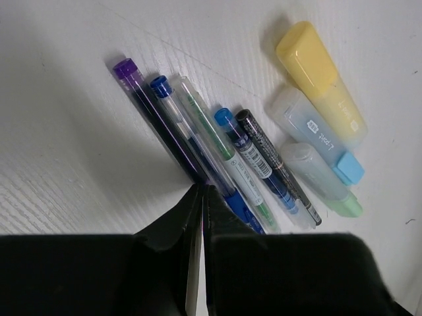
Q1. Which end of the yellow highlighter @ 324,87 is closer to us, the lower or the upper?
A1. The upper end

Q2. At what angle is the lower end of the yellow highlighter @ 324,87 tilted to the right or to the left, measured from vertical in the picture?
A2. 31 deg to the right

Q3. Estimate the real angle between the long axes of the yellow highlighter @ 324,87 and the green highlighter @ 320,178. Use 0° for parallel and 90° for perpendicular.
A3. 4 deg

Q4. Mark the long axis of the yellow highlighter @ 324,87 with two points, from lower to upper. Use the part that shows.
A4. 359,145 and 288,28

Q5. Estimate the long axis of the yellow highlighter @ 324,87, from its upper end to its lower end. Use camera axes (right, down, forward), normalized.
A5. x=0.65, y=0.44, z=0.62

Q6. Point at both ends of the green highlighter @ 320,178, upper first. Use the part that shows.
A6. 288,142 and 355,218

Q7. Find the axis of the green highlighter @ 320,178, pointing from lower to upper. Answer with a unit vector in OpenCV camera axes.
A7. x=-0.65, y=-0.50, z=-0.58

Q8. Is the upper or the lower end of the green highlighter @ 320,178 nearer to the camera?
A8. The upper end

